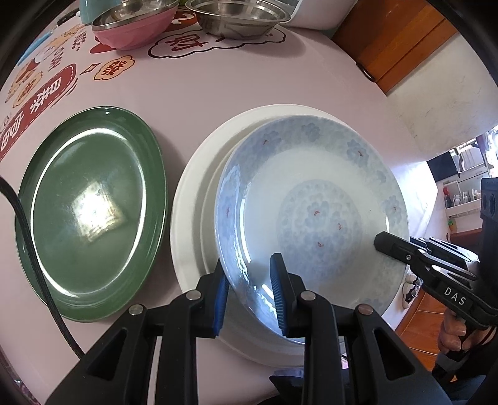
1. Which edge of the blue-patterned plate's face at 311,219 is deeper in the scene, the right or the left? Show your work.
Normal (right, down, forward): [0.19, -0.22, -0.96]
Result: right
